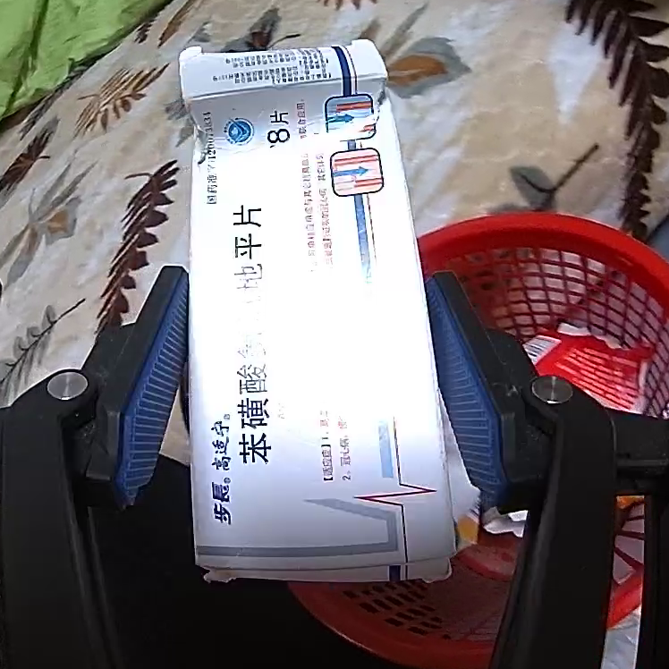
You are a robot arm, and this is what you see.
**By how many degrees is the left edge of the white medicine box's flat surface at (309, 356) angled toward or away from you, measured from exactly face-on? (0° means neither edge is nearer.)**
5 deg away

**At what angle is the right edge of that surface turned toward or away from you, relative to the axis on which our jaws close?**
6 deg toward

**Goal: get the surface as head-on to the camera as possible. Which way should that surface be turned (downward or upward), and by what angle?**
Turn it 8 deg down

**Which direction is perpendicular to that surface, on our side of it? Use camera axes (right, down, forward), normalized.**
x=-0.05, y=-0.18, z=-0.98

